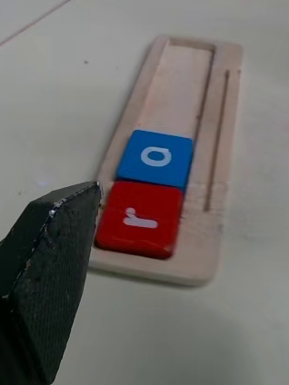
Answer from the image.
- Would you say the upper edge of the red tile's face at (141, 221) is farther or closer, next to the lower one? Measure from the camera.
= Farther.
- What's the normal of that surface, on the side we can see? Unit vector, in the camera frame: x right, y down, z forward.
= (0.02, -0.58, -0.81)
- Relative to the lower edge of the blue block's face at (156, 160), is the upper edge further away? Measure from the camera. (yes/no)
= Yes.
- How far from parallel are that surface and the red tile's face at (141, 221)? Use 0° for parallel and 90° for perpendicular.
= 1°.
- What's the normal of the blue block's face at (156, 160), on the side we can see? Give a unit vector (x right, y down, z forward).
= (-0.01, -0.58, -0.82)
